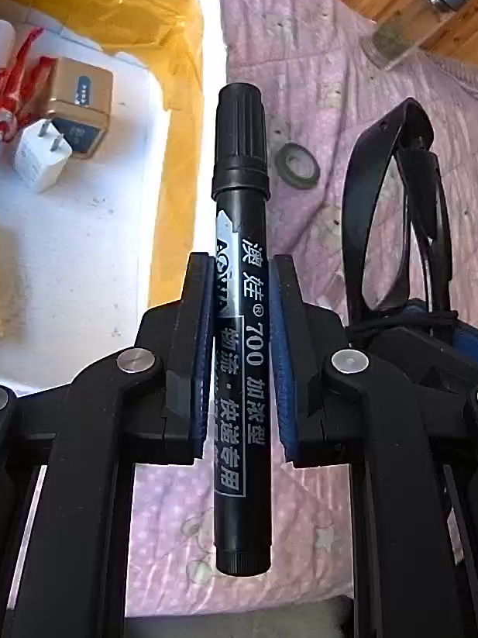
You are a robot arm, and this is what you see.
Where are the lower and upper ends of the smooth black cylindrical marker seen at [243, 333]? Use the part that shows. [243, 577] and [241, 83]
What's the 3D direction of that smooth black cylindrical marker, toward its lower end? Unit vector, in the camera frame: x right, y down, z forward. x=0.00, y=1.00, z=-0.10
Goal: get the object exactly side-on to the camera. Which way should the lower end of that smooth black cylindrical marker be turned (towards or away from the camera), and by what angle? turn it 5 deg away from the camera
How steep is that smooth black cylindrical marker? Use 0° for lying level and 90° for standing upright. 9 deg
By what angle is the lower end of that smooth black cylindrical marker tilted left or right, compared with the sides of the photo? 0 deg
